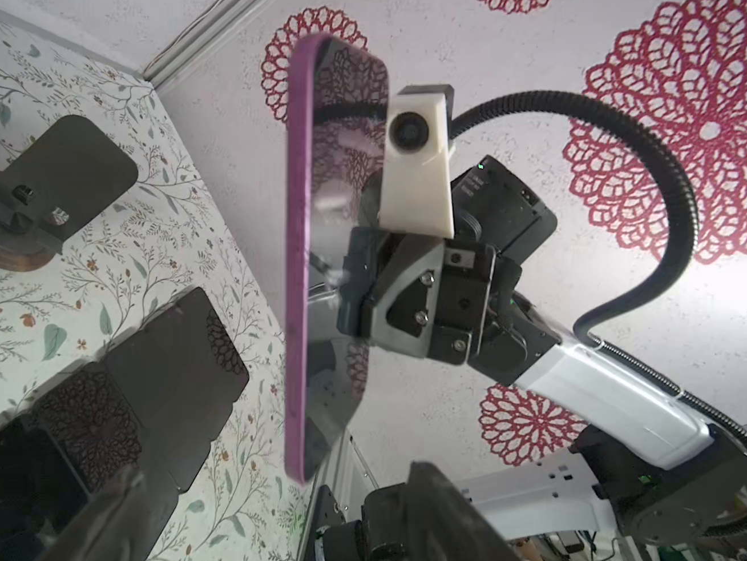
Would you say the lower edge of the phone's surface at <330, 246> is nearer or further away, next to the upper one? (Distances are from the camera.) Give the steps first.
Normal (right, down, forward): x=0.92, y=0.19, z=-0.35
Result: further away

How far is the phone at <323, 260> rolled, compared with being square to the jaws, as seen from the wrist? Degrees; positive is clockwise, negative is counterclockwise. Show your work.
Ends: upper <329, 33>; lower <316, 483>
Axis, lower to upper (right, down, forward): x=0.07, y=-0.94, z=-0.32
Fingers: x=-0.22, y=-0.48, z=0.85
Result: 0

